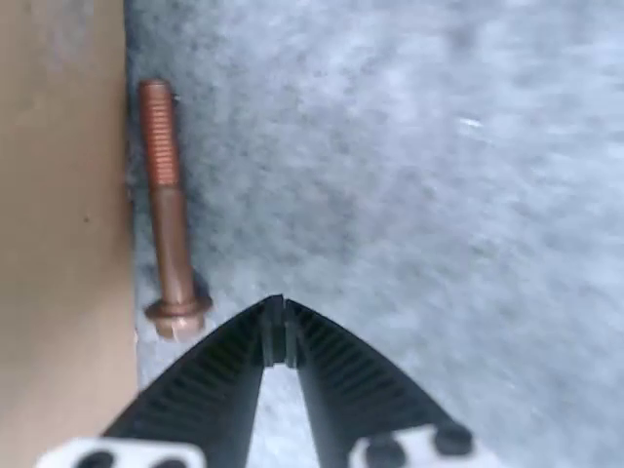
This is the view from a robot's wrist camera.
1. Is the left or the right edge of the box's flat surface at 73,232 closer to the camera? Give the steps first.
Normal (right, down, forward): x=0.98, y=0.18, z=-0.05
Result: the left edge
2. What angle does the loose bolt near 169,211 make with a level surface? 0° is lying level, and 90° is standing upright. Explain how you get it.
Ends: upper 150,80; lower 186,335
Axis, lower to upper (right, down, forward): x=-0.05, y=-0.96, z=-0.26
Up: x=-0.11, y=0.35, z=-0.93
Result: 5°
